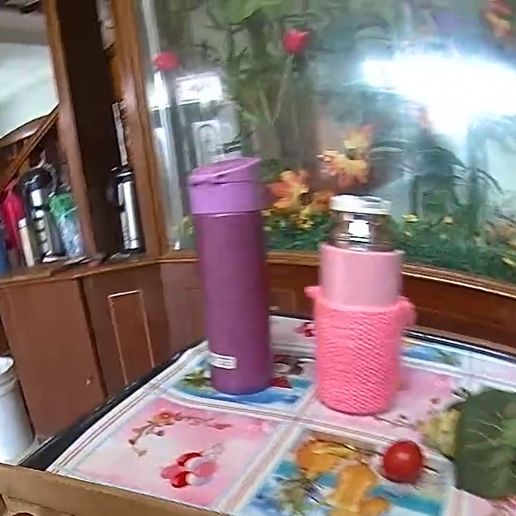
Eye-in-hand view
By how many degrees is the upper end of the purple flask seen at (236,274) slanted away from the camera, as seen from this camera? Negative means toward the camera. -12
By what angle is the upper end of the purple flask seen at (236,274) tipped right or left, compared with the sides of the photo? 5° left.
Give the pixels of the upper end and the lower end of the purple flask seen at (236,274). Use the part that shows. (223,156) and (245,394)
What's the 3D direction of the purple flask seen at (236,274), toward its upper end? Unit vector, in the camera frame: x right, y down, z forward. x=-0.05, y=-0.99, z=-0.16
